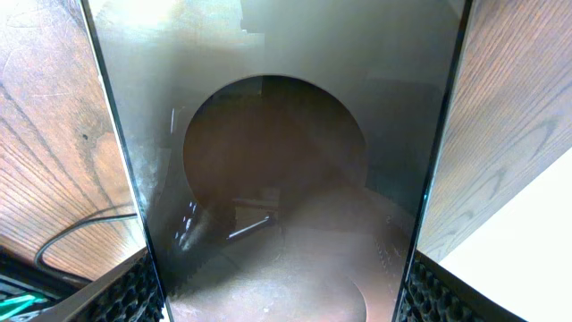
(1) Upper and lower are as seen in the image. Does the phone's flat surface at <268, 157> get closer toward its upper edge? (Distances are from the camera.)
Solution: Yep.
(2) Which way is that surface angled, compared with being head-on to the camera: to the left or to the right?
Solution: To the left.
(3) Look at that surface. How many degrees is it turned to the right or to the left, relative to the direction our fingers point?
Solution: 4 degrees to the left.
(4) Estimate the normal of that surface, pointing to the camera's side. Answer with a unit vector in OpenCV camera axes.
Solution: x=-0.08, y=0.41, z=-0.91
